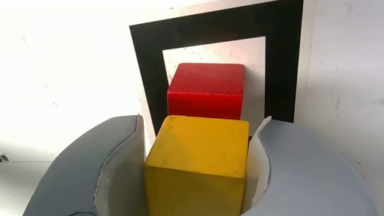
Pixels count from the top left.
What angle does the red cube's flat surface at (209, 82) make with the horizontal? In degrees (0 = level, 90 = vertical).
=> 89 deg
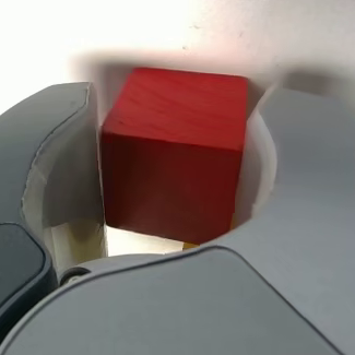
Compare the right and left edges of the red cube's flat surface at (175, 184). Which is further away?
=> the left edge
